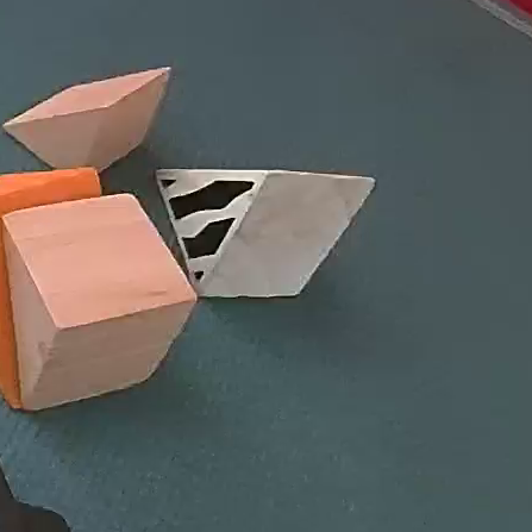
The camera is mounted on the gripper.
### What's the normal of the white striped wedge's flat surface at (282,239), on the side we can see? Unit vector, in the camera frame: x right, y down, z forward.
(0.31, 0.78, -0.54)

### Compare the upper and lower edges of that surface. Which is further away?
lower

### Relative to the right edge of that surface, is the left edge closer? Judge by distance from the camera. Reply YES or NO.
YES

